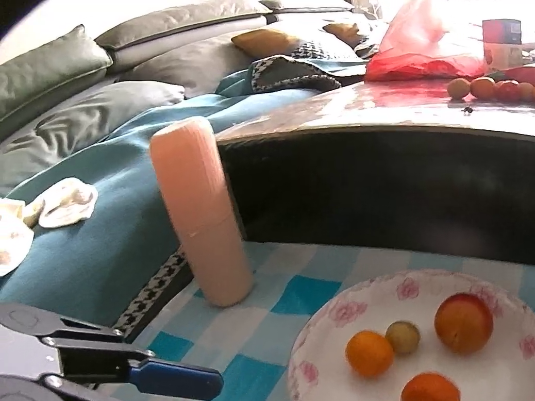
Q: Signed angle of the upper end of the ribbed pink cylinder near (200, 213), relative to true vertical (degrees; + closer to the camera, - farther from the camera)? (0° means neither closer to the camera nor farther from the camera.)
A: 1
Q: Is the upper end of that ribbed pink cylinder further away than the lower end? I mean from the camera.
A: No
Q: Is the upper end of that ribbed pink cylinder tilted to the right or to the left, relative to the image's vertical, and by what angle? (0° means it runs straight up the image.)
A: 19° left
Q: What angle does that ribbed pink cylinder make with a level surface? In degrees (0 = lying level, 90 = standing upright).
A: 86°
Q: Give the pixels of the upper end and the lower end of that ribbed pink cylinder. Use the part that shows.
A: (174, 122) and (235, 303)
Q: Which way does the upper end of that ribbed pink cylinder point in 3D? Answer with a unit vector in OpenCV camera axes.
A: x=-0.25, y=-0.90, z=-0.36
